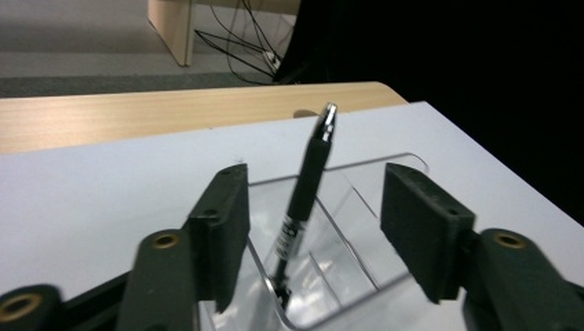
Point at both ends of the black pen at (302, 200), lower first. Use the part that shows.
(269, 303) and (333, 103)

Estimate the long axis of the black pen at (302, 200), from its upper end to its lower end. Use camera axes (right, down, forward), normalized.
(-0.28, 0.93, 0.23)

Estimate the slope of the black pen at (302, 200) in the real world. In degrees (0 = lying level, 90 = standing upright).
62 deg.

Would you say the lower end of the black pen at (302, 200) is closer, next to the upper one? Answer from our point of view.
No.

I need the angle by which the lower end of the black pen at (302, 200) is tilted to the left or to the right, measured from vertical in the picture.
Left by 18 deg.

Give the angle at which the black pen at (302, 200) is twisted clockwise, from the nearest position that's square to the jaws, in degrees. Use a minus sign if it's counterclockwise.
16

